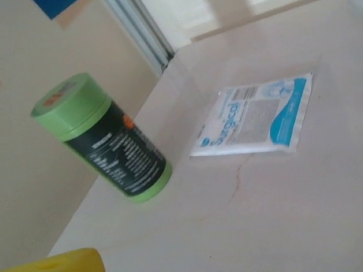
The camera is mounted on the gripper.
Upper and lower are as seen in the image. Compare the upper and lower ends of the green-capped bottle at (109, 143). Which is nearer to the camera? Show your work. Ends: upper (54, 87); lower (157, 193)
Axis, lower to upper (right, down, forward): [-0.51, -0.70, -0.50]
Result: upper
